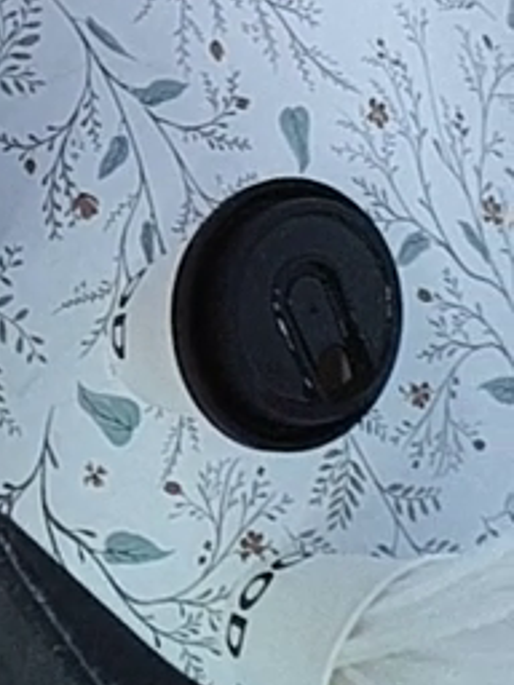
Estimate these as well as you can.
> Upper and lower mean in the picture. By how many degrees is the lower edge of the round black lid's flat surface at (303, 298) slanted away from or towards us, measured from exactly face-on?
towards by 7 degrees
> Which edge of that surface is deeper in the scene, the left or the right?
right
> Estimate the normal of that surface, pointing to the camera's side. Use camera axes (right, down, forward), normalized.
[0.50, -0.05, -0.86]
